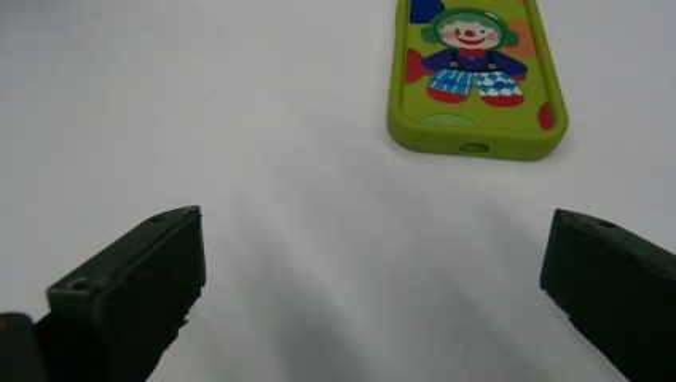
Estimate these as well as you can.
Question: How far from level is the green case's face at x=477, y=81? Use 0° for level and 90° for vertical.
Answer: 1°.

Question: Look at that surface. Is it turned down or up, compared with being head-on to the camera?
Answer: Up.

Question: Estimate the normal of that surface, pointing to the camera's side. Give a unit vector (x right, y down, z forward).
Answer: x=-0.06, y=-0.53, z=-0.84

